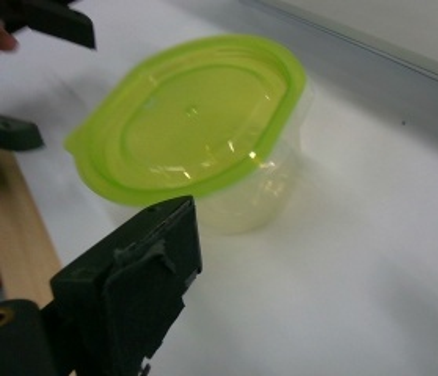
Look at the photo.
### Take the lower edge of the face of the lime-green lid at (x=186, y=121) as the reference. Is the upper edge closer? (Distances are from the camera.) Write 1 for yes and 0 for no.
0

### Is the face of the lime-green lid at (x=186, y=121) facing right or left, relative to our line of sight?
Left

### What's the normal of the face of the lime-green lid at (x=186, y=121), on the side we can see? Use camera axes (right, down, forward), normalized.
[-0.42, -0.50, -0.76]

